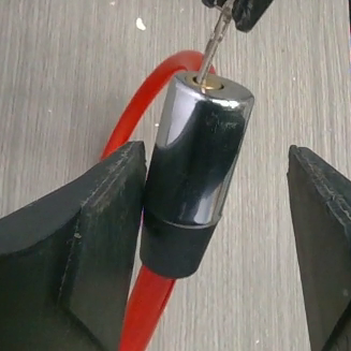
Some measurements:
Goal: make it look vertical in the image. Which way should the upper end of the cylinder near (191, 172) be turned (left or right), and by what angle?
Turn it left by 13°.
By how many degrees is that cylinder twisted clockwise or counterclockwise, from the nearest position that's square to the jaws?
Clockwise by 16°.
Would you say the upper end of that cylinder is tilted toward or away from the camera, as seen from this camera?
Toward.
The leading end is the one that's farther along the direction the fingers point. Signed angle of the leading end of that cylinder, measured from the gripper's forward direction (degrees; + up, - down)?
54
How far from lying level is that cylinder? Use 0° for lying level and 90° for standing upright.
31°.
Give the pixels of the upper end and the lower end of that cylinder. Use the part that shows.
(213, 74) and (167, 277)
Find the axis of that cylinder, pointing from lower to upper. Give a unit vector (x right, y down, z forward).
(0.19, -0.89, -0.41)
